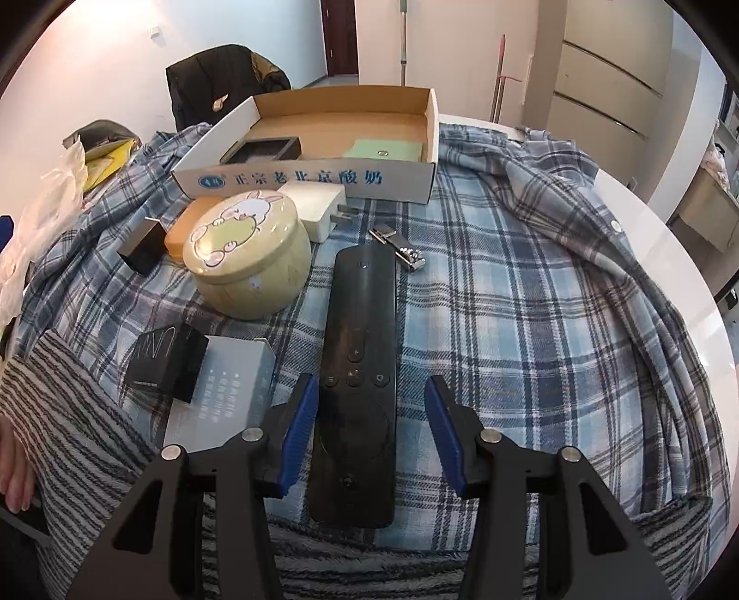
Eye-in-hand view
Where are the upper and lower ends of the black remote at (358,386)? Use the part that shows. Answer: (369,242) and (348,527)
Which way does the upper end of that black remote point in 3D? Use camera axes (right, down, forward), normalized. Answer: (0.05, -0.84, 0.54)
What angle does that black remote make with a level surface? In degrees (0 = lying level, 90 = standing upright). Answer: 1°.
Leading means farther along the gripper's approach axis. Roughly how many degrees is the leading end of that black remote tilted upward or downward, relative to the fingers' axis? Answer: 44° up.
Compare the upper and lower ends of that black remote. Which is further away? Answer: Upper.
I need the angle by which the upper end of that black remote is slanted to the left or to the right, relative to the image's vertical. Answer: 4° right.
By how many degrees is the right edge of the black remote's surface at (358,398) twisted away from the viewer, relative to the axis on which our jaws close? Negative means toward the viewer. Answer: -6
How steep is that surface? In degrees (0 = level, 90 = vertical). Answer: 4°.
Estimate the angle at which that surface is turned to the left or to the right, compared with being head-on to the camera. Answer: 8° left.
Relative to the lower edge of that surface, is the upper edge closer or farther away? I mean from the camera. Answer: Farther away.
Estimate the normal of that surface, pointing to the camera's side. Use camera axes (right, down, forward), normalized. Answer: (-0.10, -0.54, -0.83)
